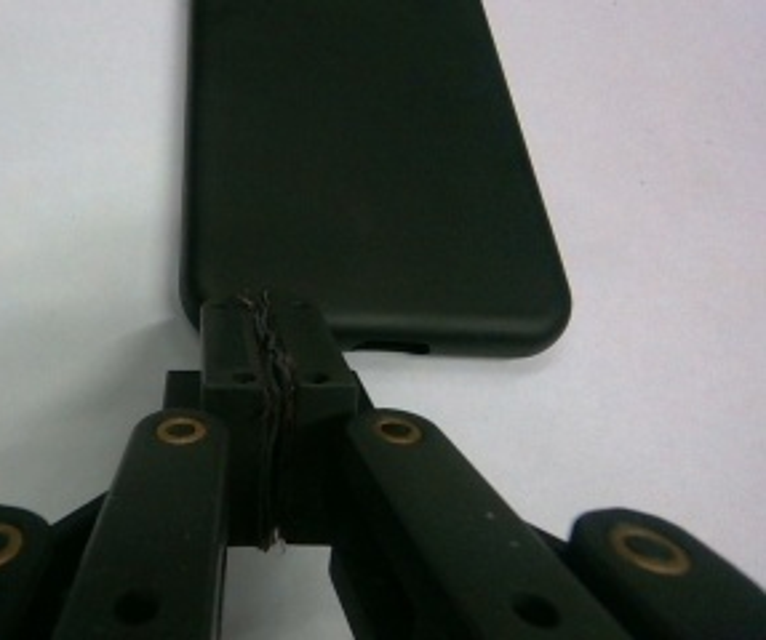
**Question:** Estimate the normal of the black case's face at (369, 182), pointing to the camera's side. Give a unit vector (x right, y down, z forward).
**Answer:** x=0.33, y=-0.42, z=-0.84

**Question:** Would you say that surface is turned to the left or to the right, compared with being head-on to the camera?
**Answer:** Right

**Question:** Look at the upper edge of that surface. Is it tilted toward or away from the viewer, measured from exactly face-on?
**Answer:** Away

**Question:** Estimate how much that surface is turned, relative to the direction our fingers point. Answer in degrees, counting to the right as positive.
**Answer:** 5

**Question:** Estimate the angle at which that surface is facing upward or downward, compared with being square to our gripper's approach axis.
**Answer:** 42° up

